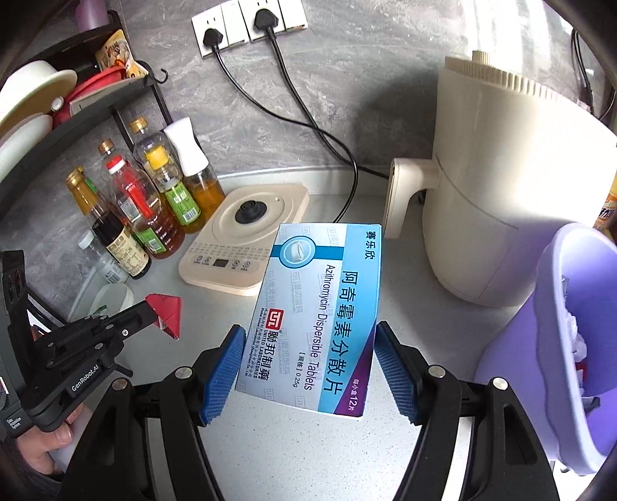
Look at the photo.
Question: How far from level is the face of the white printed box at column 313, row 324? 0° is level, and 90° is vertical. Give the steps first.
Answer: Normal (right, down, forward): x=-0.20, y=-0.47, z=-0.86
Up: x=-0.18, y=-0.66, z=-0.73
Result: 13°

